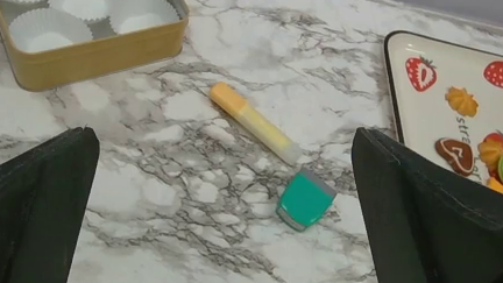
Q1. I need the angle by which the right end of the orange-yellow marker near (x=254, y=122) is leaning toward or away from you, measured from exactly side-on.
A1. 7 deg toward

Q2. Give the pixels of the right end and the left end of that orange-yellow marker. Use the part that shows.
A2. (x=297, y=159) and (x=213, y=85)

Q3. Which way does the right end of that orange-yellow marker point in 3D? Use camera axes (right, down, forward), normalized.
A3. [0.74, 0.66, -0.10]

